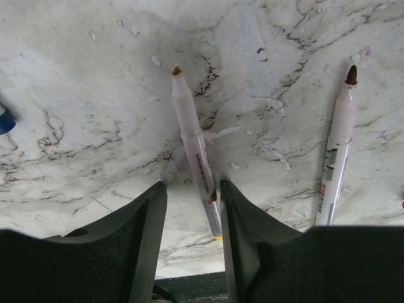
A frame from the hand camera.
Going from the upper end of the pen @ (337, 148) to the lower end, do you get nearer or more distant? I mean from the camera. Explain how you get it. Ends: lower (324, 227); upper (351, 65)
Axis, upper to lower (right, down, forward): (0.23, 0.74, 0.64)
Result: More distant
